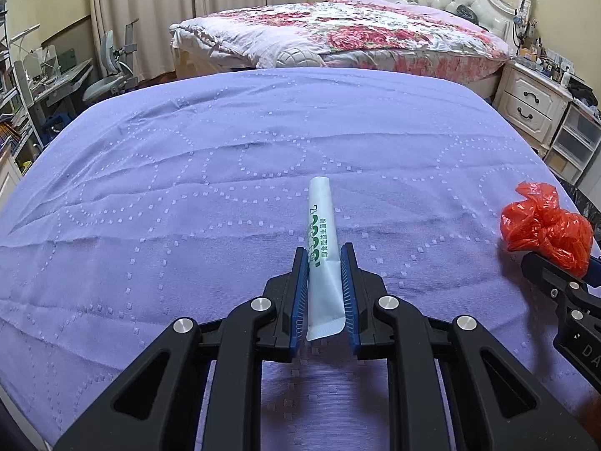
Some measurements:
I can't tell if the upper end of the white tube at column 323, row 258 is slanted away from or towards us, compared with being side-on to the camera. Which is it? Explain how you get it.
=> Ends: upper column 318, row 177; lower column 328, row 339
Axis, lower to upper (right, down, forward): (0.00, -0.81, 0.58)
Result: Away.
